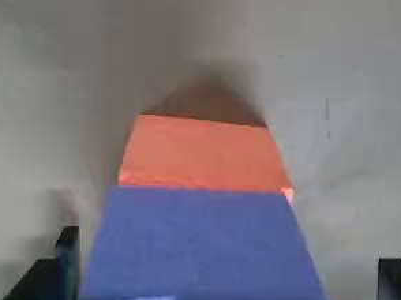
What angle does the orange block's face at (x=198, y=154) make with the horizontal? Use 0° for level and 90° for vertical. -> 89°
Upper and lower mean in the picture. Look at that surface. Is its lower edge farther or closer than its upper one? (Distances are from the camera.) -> Closer
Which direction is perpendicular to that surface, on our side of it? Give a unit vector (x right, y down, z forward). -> x=0.11, y=-0.92, z=-0.37
